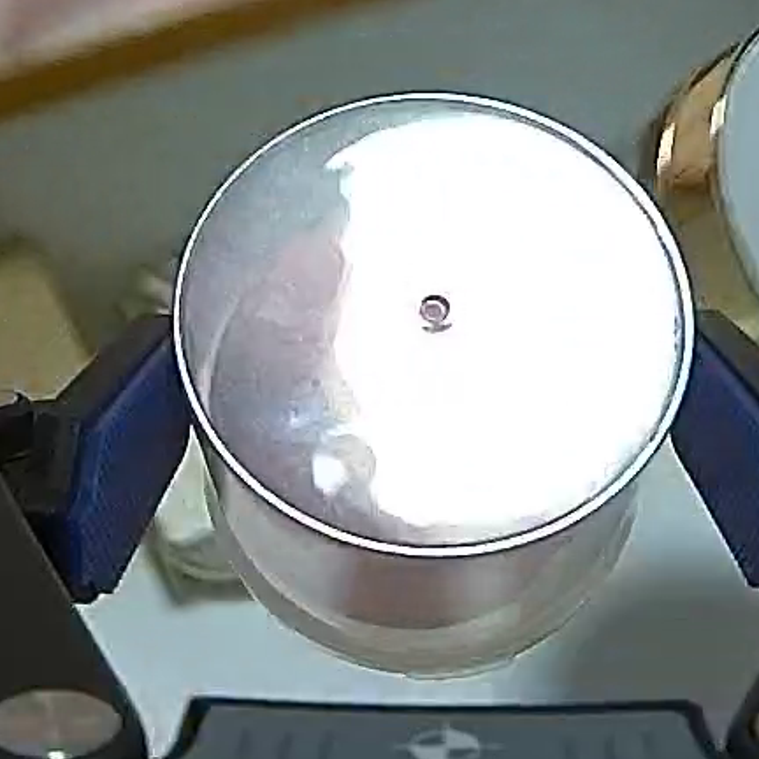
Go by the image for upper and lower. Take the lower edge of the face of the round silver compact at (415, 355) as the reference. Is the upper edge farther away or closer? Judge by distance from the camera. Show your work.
Normal (right, down, forward): (-0.01, -0.31, -0.95)
Result: farther away
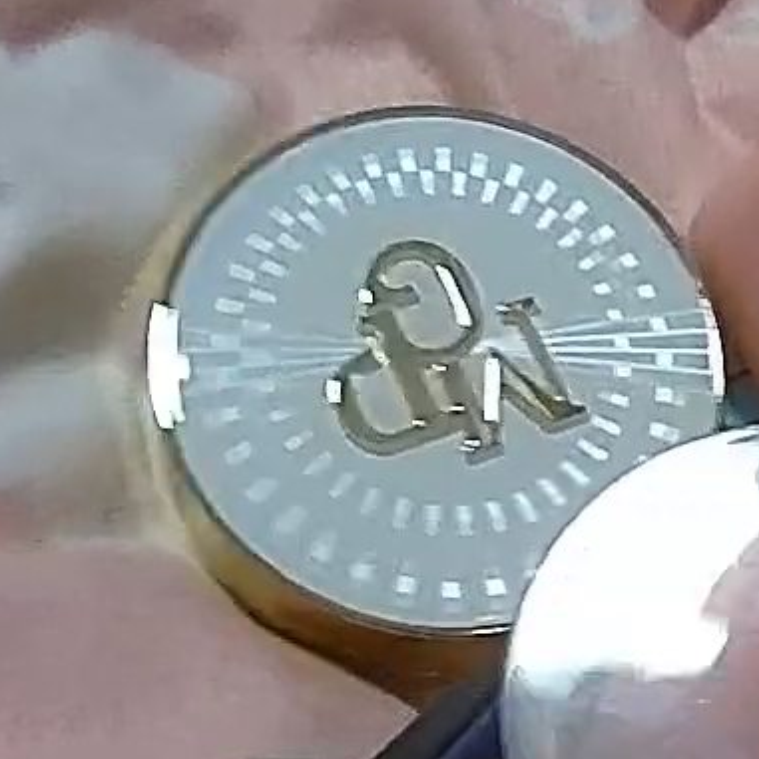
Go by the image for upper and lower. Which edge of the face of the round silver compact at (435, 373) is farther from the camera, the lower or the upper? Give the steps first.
Normal (right, down, forward): (0.04, -0.47, -0.88)
Result: the upper edge
